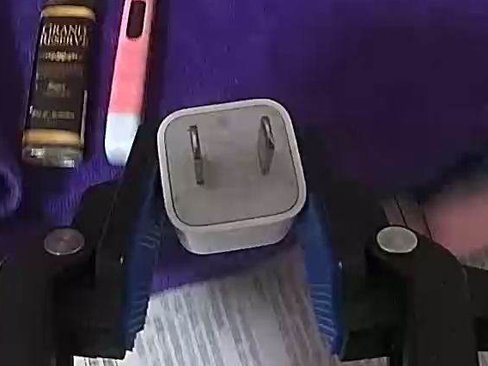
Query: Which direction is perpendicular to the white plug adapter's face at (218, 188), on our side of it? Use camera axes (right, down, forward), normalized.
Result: [0.06, -0.36, -0.93]
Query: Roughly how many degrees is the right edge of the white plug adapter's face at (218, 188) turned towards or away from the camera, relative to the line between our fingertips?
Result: Away from the camera by 1°.
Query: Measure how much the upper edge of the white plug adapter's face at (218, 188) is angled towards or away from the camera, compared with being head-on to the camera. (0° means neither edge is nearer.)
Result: Away from the camera by 21°.
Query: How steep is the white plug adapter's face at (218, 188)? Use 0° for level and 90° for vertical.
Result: 3°.
